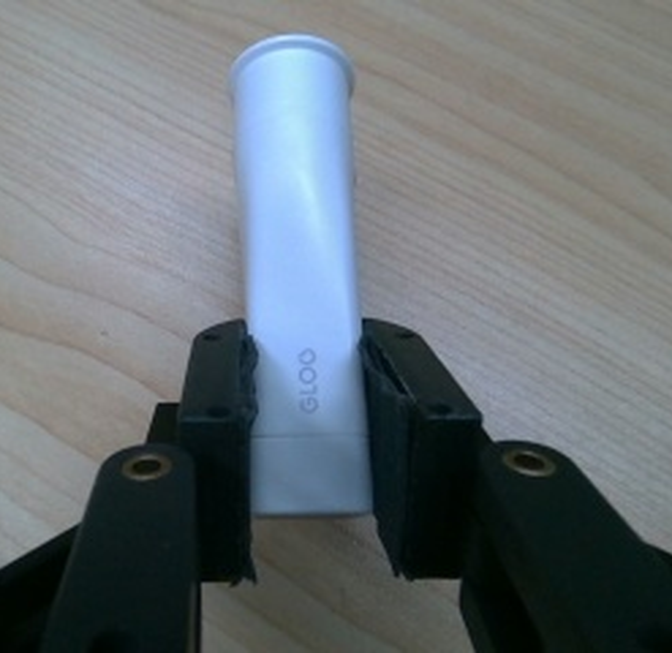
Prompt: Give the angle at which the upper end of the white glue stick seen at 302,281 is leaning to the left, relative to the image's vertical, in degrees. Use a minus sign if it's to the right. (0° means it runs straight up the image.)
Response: 3

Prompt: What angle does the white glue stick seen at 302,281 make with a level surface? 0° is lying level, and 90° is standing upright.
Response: 10°.

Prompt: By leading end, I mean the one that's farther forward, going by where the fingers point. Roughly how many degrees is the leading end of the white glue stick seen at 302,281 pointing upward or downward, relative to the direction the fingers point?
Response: 58° upward.

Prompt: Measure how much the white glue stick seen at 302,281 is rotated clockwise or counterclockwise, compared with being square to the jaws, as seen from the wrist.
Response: 3° counterclockwise.

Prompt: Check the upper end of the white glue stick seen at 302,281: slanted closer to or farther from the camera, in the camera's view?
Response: Farther from the camera.

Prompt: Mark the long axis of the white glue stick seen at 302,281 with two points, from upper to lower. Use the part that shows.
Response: 287,35 and 315,514

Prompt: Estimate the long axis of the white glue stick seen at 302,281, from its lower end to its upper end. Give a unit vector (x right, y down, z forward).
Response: [-0.07, -0.97, 0.23]

